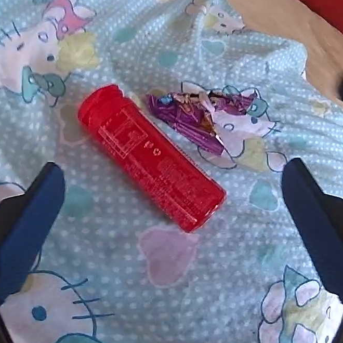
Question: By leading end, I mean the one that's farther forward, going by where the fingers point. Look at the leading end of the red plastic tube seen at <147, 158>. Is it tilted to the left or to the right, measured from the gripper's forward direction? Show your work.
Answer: Ends: upper <89, 93>; lower <208, 220>
Axis, lower to upper (right, down, forward): x=-0.69, y=-0.72, z=0.11
Fingers: x=-0.02, y=-0.51, z=0.86
Result: Left

